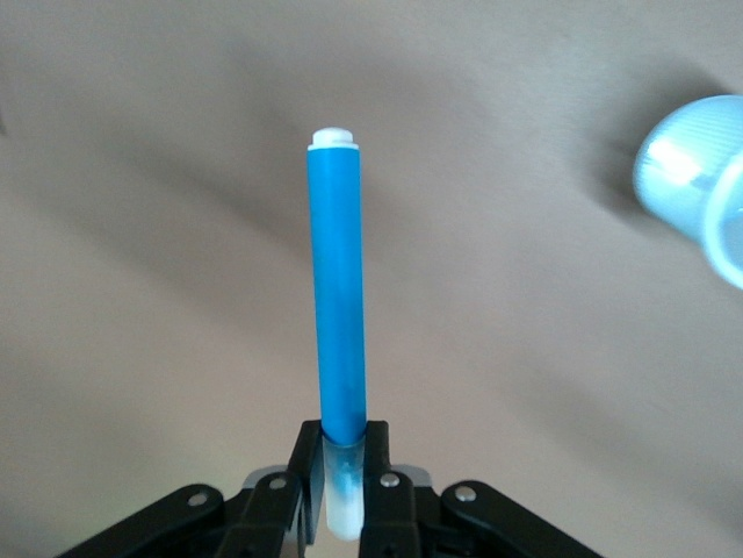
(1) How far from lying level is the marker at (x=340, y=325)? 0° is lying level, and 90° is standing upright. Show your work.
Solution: Ends: upper (x=334, y=128); lower (x=346, y=539)
Axis, lower to upper (right, down, forward): (-0.01, -0.98, -0.20)
Up: (-0.16, 0.39, -0.91)
Result: 11 degrees
